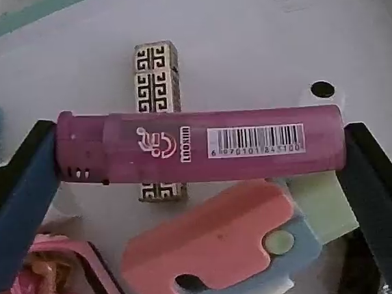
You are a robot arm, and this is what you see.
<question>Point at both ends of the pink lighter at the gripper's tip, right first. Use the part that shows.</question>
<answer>(344, 136) and (55, 149)</answer>
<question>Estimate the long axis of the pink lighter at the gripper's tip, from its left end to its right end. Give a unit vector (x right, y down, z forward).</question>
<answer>x=1.00, y=-0.04, z=0.05</answer>
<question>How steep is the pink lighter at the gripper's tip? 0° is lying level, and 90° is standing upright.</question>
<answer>16°.</answer>
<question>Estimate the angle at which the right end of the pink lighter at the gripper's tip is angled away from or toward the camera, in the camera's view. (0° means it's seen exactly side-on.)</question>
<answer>Away from the camera by 4°.</answer>
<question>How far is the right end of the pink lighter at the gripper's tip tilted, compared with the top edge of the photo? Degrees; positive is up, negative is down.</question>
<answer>3</answer>
